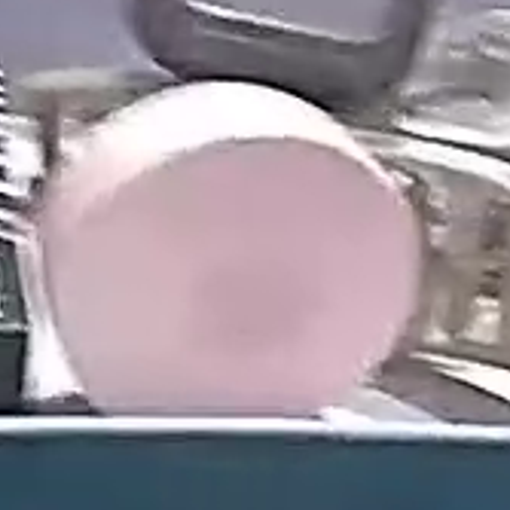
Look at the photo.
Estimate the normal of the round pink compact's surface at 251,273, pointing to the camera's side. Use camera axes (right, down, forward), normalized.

(0.32, 0.36, -0.88)

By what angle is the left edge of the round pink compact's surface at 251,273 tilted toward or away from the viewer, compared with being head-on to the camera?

Toward by 20 degrees.

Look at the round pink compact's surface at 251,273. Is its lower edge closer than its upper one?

No.

